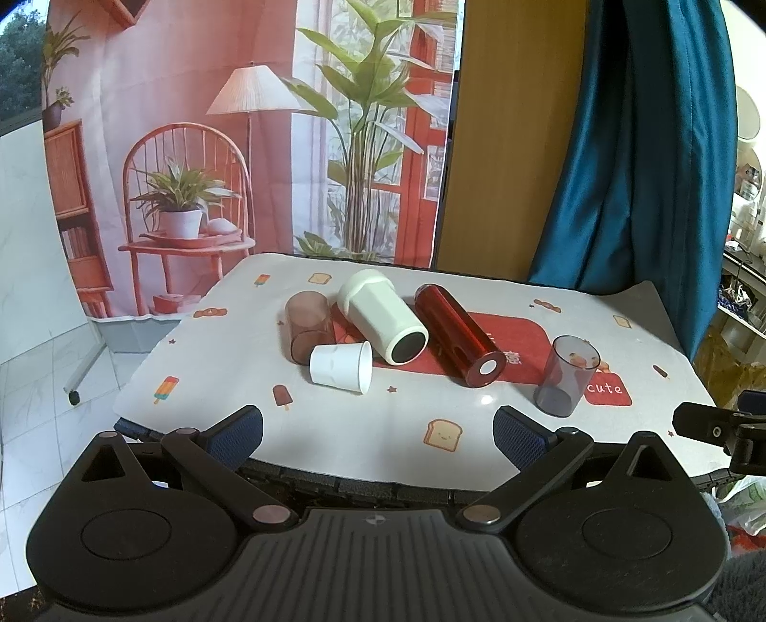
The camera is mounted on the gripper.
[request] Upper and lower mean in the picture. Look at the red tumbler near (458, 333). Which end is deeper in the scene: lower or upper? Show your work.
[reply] Ends: upper (420, 287); lower (494, 380)
Axis, lower to upper (right, down, forward): (-0.34, -0.55, 0.77)
Result: Upper.
